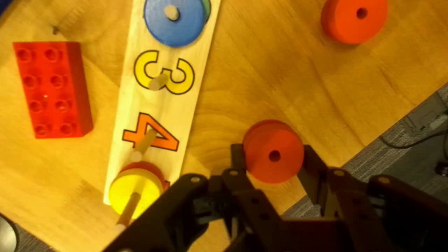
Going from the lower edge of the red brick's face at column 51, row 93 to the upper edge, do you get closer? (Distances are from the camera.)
Yes.
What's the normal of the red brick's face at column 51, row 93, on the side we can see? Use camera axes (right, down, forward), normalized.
x=0.13, y=0.29, z=-0.95
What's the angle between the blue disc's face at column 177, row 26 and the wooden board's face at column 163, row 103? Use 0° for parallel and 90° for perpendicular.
8 deg.
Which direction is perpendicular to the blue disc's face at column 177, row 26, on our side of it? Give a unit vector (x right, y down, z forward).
x=0.08, y=0.44, z=-0.89
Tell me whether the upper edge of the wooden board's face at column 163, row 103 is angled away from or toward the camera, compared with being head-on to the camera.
Toward.
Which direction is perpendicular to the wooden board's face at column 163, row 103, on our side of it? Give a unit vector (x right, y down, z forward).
x=0.07, y=0.31, z=-0.95
